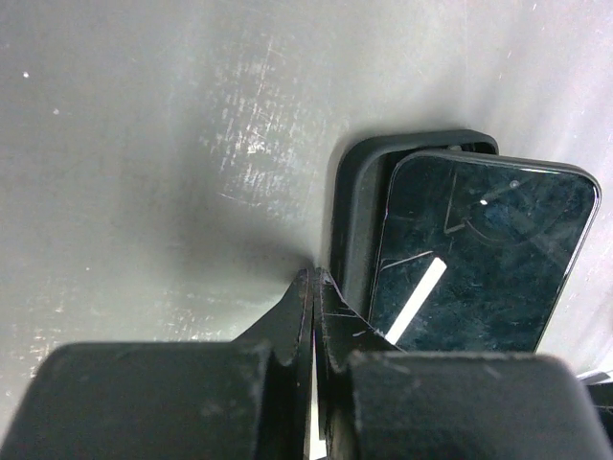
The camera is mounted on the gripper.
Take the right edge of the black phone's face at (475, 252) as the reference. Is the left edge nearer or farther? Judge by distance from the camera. nearer
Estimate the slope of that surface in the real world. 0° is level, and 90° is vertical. 20°
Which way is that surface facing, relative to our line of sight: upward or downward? downward
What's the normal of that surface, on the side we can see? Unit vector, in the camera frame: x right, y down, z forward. x=0.17, y=0.41, z=-0.90
